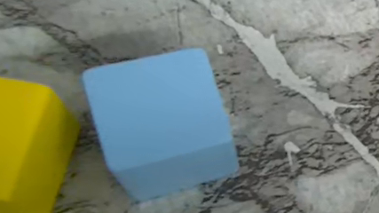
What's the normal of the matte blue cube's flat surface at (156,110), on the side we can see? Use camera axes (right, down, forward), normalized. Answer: x=-0.08, y=-0.33, z=-0.94
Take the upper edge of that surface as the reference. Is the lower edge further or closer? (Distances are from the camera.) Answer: closer
